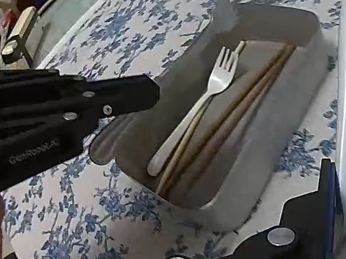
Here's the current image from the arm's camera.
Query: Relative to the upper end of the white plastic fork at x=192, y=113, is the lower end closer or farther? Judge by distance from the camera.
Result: Closer.
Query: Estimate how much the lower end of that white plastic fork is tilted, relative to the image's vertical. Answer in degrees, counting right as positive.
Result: -37
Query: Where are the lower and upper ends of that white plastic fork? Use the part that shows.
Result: x=149, y=174 and x=239, y=54
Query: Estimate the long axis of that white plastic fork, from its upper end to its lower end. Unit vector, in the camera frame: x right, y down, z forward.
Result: x=-0.61, y=0.78, z=-0.13
